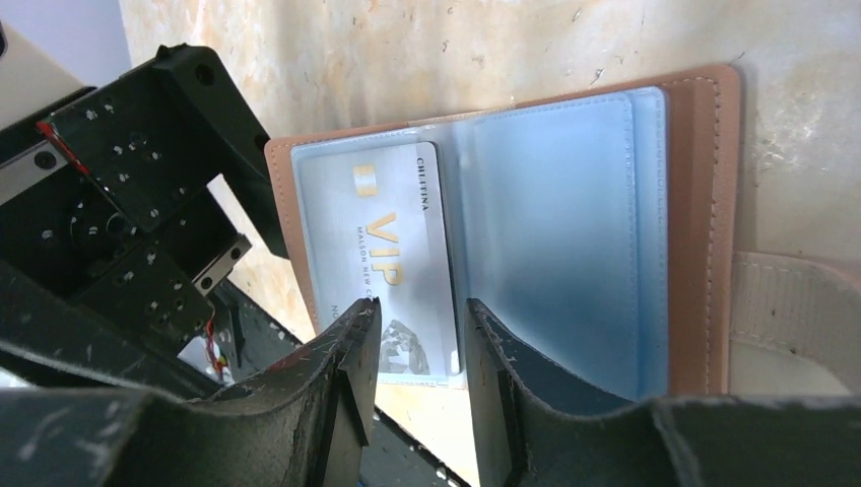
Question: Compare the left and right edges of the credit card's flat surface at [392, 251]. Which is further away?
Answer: the left edge

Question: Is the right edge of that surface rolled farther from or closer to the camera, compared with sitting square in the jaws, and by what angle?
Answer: closer to the camera by 24°

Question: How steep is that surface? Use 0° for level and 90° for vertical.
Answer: 26°

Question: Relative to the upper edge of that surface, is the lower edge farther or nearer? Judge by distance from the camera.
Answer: farther

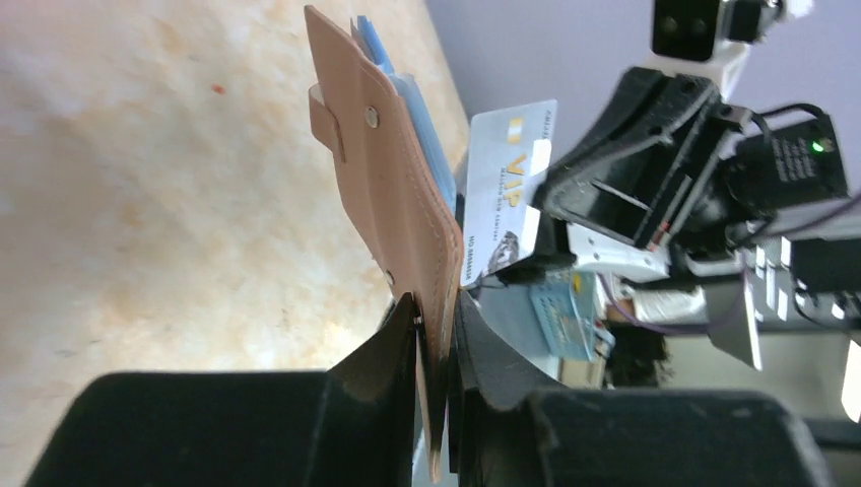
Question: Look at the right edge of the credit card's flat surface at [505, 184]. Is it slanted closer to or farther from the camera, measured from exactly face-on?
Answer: farther from the camera

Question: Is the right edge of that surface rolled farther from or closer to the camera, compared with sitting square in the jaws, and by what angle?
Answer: farther from the camera by 34°

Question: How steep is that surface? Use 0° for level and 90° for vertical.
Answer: 41°

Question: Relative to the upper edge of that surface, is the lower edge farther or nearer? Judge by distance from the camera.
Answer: farther

